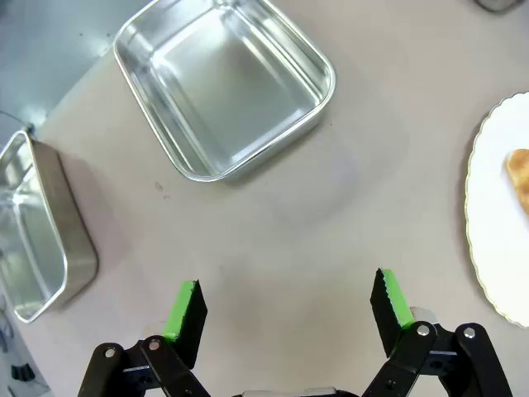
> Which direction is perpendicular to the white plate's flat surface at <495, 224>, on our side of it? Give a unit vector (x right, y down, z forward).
(-0.08, -0.10, -0.99)
